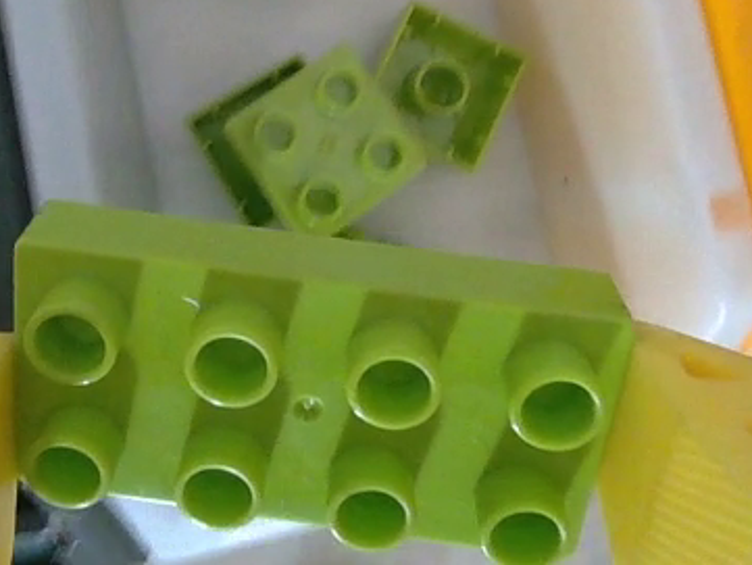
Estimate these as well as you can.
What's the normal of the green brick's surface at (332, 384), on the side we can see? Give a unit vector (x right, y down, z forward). (0.05, 0.48, -0.87)
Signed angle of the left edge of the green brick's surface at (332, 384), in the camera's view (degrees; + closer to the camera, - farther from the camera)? 0
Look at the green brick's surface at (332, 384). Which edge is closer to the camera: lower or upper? upper
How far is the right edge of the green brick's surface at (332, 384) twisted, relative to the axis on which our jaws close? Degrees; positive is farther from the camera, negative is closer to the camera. -2
